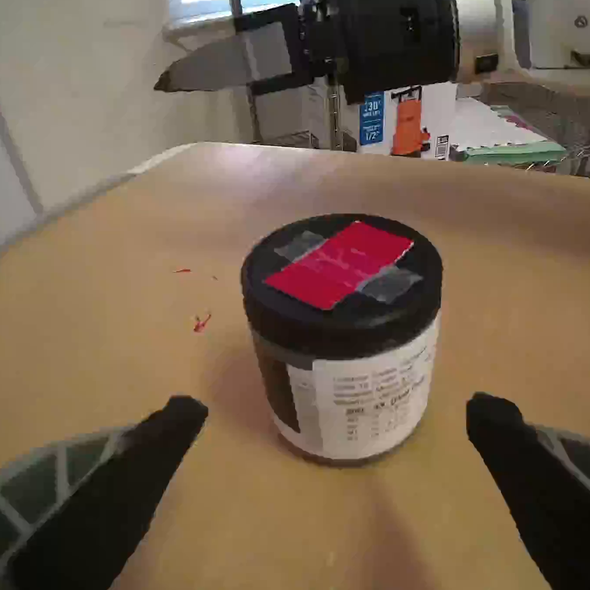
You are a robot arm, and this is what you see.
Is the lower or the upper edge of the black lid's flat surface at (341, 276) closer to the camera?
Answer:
The lower edge.
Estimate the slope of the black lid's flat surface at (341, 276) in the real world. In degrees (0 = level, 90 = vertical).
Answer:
2 degrees.
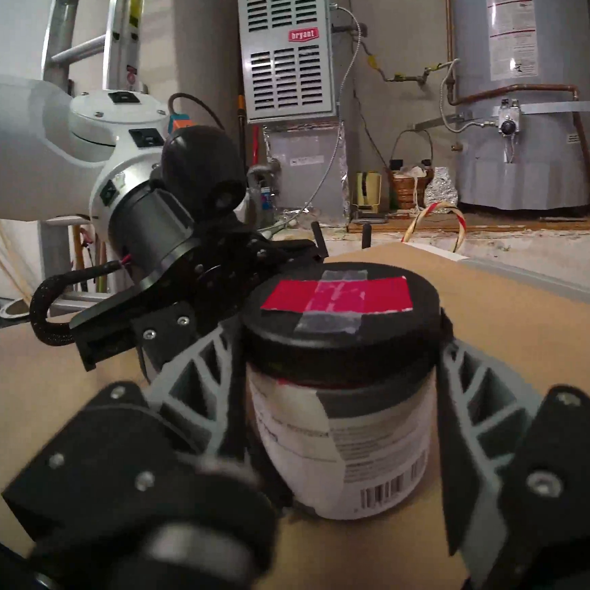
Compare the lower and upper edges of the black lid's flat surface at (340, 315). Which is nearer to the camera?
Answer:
The lower edge.
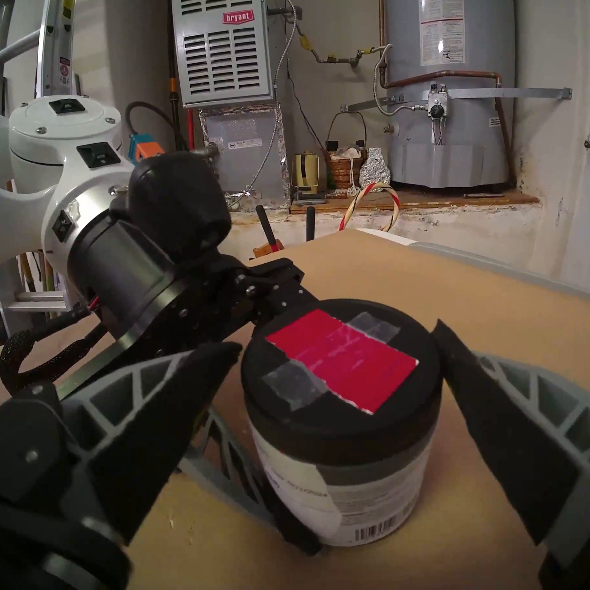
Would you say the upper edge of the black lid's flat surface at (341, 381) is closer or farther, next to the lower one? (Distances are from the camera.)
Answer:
Farther.
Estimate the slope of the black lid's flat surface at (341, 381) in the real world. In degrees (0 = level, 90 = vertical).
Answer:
7 degrees.
